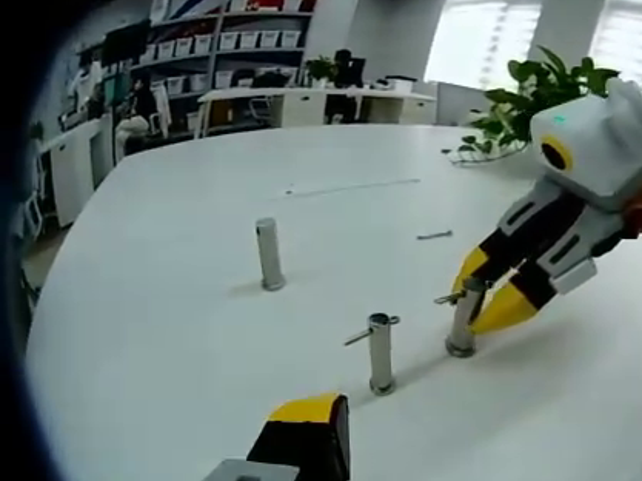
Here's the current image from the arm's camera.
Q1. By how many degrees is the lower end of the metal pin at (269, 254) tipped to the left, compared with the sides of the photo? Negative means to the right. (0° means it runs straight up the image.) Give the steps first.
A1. Ends: lower (274, 290); upper (265, 217)
Result: -8

